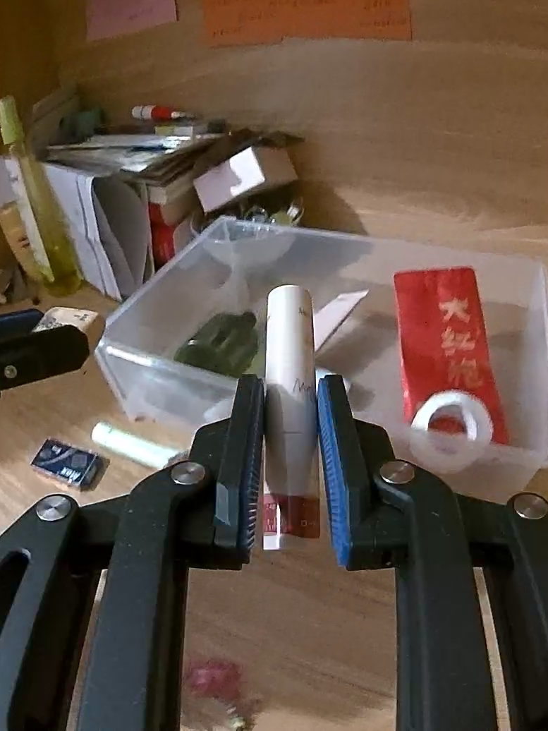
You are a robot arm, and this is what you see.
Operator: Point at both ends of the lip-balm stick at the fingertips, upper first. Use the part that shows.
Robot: (291, 285) and (291, 549)
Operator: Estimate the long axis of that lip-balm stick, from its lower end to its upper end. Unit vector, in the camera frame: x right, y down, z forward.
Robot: x=0.02, y=-0.90, z=0.43
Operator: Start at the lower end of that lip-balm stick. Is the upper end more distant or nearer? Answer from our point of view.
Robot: more distant
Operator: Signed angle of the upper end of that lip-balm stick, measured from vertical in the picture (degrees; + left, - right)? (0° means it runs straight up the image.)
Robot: 0
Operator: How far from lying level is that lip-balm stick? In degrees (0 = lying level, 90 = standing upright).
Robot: 19°
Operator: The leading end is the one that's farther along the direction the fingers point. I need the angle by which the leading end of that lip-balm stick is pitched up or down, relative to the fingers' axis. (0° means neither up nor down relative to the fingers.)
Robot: up by 39°
